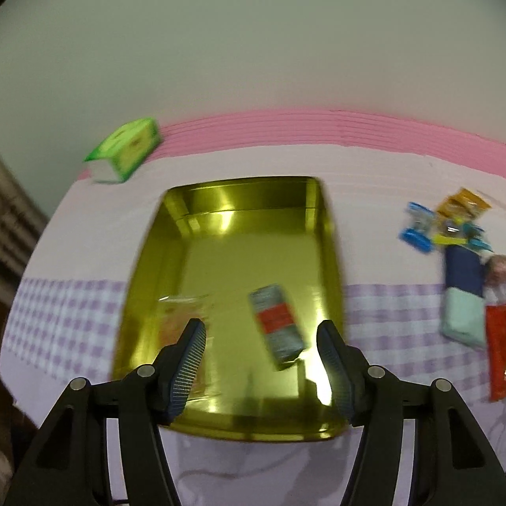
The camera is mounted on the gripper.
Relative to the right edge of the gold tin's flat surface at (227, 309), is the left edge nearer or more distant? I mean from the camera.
more distant
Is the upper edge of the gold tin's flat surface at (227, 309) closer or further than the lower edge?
further
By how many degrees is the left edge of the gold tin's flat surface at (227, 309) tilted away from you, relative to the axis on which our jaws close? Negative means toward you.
6
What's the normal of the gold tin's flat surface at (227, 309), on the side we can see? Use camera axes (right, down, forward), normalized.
[-0.12, -0.55, -0.83]
